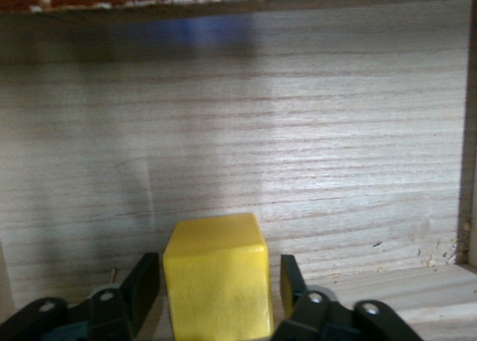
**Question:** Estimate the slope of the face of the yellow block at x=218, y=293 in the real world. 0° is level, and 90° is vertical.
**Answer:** 6 degrees

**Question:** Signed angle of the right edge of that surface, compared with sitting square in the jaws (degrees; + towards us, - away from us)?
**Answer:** -3

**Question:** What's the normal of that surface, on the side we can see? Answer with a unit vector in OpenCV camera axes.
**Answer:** [0.06, 0.06, -1.00]

